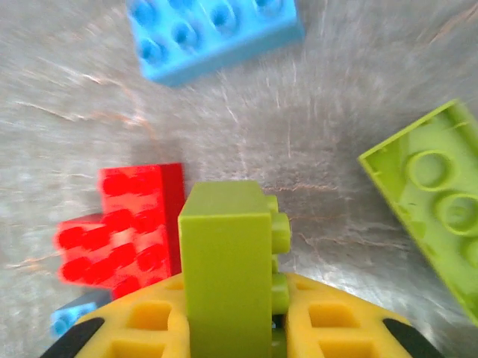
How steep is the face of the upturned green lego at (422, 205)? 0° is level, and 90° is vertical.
3 degrees
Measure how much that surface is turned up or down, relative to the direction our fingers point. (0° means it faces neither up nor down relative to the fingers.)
20 degrees up
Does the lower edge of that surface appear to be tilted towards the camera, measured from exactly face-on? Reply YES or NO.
NO
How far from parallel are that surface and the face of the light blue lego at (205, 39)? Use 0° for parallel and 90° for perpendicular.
3 degrees
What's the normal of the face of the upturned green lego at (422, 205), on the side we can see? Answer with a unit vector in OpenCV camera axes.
[-0.31, 0.12, -0.94]
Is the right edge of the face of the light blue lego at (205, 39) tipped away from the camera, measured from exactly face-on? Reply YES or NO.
NO
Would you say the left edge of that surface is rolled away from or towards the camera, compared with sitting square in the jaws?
away from the camera
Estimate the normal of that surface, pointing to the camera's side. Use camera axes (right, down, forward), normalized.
[-0.36, 0.12, -0.92]
